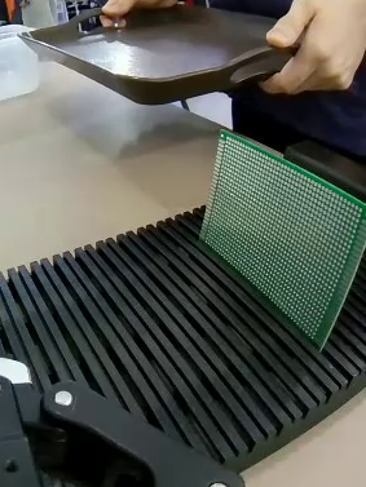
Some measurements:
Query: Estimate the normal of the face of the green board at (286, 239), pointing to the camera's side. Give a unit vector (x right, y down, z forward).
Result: (-0.81, 0.12, -0.57)
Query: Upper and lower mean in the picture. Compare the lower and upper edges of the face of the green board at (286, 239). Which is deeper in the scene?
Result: the lower edge
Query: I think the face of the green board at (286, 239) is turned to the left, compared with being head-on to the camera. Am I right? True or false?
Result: true
